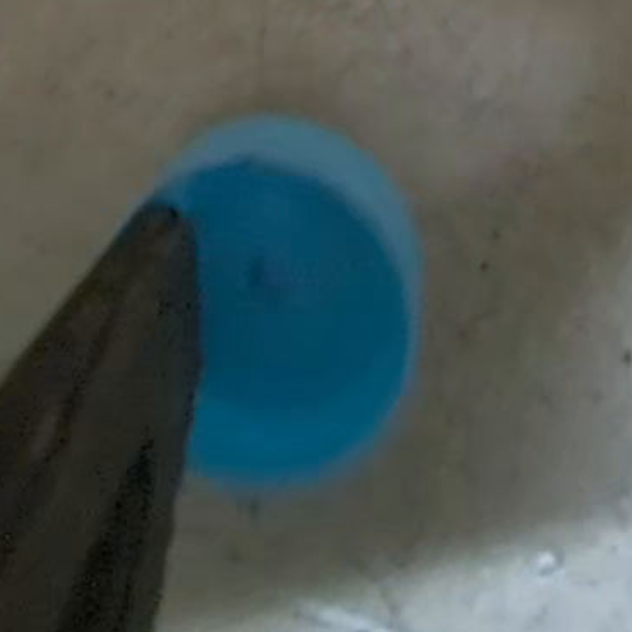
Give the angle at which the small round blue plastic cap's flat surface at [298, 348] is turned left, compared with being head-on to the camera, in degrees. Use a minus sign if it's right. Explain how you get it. Normal (right, down, forward): x=0.01, y=0.30, z=-0.95
Result: 0
